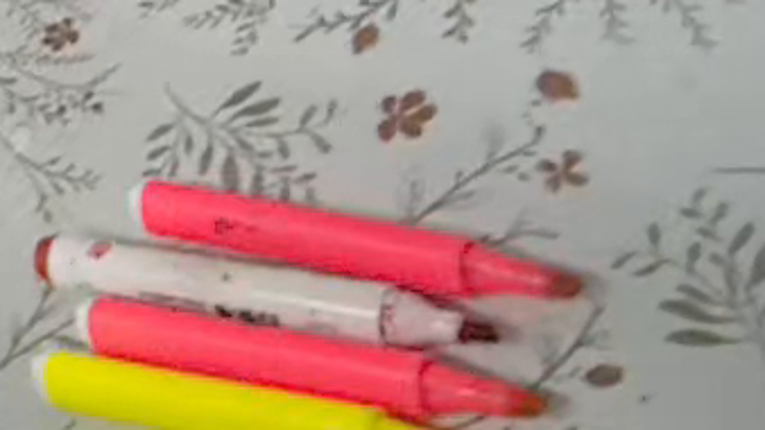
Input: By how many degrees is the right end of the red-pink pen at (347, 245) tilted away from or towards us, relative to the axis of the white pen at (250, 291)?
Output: towards by 3°
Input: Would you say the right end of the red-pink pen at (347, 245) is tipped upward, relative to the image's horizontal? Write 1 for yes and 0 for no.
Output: 0
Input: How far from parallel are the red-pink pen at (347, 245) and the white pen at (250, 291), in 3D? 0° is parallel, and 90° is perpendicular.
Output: 4°
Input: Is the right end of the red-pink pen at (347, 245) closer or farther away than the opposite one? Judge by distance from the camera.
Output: closer
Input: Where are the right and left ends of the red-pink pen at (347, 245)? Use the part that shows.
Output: (582, 292) and (137, 204)
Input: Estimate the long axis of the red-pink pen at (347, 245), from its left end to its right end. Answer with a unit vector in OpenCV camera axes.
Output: x=0.90, y=0.12, z=-0.42
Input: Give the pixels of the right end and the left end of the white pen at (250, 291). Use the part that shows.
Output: (490, 333) and (35, 253)
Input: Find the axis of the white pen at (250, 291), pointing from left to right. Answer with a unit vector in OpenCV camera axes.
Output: x=0.93, y=0.08, z=-0.37
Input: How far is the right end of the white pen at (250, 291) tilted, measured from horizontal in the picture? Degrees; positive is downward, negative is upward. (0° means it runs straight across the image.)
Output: 10
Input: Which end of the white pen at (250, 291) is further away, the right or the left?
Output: left
